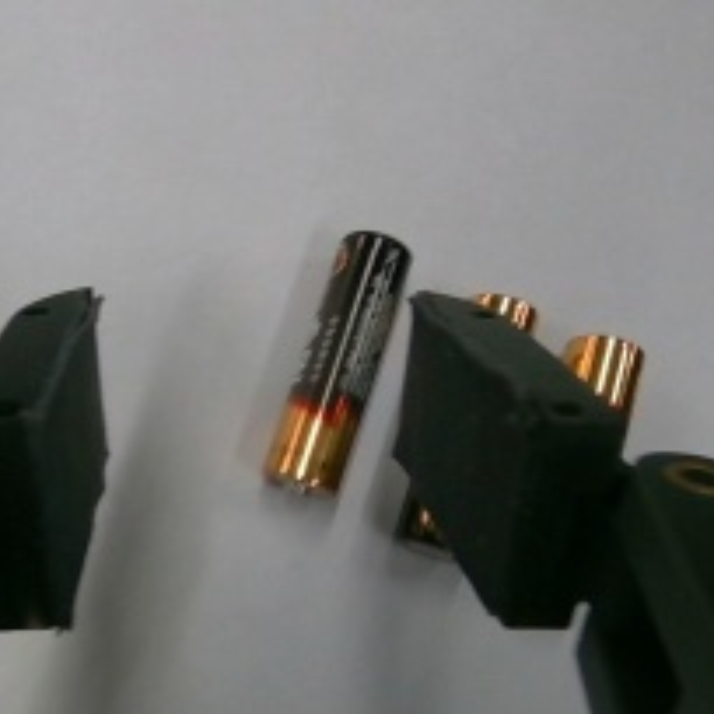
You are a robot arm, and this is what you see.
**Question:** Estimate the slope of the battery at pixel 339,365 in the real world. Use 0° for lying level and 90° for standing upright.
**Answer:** 3 deg.

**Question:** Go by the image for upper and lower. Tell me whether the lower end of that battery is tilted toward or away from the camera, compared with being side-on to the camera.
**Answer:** Toward.

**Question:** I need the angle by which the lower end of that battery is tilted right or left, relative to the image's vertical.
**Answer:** 17 deg left.

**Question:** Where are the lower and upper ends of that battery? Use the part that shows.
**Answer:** 299,491 and 380,233

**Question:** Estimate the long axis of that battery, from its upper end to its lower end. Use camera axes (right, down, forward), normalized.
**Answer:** (-0.27, 0.91, -0.30)

